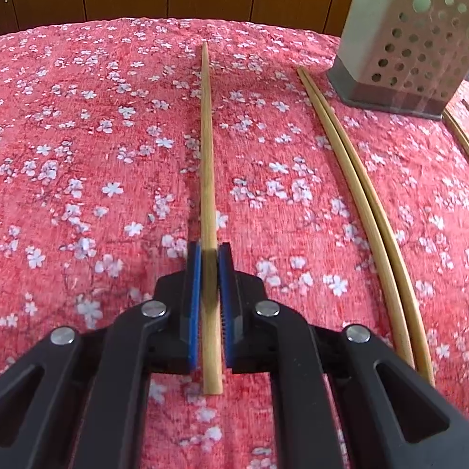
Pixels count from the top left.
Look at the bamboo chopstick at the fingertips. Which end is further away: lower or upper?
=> Upper
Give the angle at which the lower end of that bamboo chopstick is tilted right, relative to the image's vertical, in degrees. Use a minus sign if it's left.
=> 1
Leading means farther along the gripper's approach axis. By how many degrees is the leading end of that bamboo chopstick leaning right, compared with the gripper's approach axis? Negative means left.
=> -1
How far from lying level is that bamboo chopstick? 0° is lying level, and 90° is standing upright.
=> 1 deg
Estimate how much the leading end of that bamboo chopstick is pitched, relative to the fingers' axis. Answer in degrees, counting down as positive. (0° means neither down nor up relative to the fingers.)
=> -35
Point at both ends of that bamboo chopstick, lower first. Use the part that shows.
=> (211,394) and (204,41)
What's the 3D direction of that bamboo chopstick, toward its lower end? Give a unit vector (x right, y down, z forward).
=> (0.07, 0.87, -0.48)
